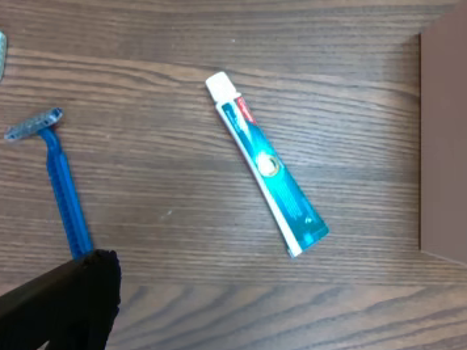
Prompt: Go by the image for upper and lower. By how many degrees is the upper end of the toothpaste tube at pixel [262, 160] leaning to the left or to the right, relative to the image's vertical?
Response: 30° to the left

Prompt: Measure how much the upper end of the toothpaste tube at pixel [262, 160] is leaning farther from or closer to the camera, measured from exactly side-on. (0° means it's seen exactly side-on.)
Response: 6° closer to the camera

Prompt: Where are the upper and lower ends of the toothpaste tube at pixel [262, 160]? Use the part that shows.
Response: [213, 75] and [312, 245]

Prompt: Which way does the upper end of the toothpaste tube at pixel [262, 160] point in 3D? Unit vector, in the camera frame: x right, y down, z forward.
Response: x=-0.51, y=-0.86, z=-0.09

